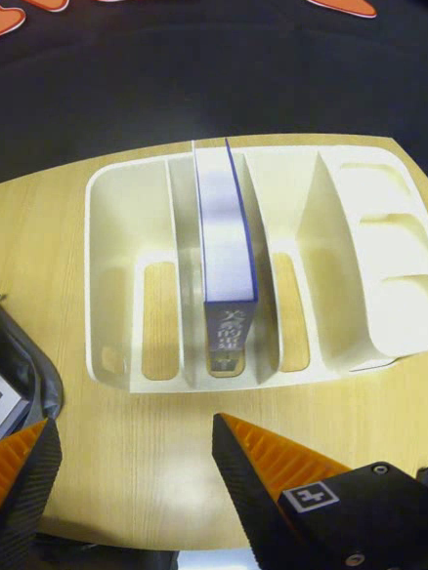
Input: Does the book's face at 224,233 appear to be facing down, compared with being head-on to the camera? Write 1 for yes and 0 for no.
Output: 0
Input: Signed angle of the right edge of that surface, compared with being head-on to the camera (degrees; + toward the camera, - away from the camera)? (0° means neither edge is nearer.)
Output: -3
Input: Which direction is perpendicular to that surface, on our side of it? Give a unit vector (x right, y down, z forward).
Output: [0.02, -0.48, -0.88]
